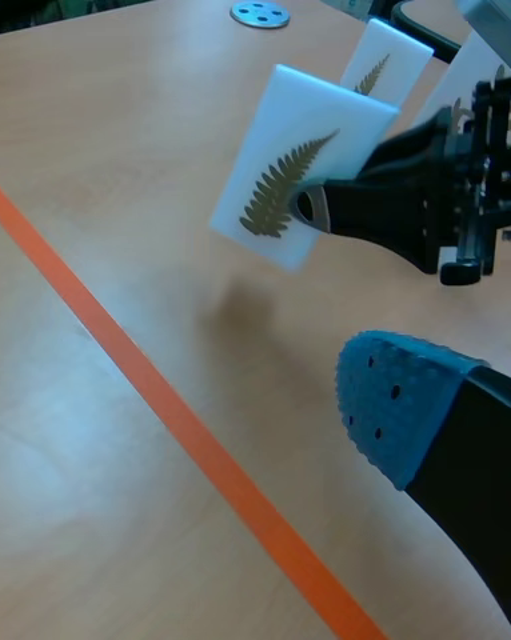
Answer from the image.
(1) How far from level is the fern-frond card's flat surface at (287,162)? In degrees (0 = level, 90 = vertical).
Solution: 84 degrees
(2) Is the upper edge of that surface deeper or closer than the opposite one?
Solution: Closer
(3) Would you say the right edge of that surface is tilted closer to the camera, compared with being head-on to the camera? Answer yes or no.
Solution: Yes
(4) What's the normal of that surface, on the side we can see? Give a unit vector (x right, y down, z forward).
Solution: (-0.26, 0.61, -0.75)
